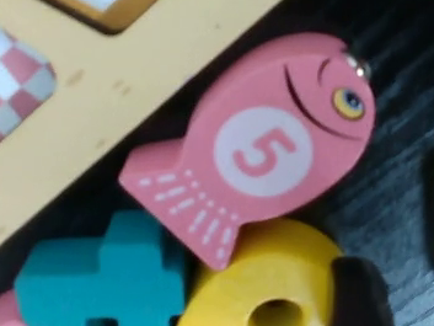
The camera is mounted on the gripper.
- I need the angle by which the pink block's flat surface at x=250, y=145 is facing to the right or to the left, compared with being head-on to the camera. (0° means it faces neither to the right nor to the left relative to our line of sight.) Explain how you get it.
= Normal (right, down, forward): x=-0.10, y=0.42, z=-0.90
Result: 4° left
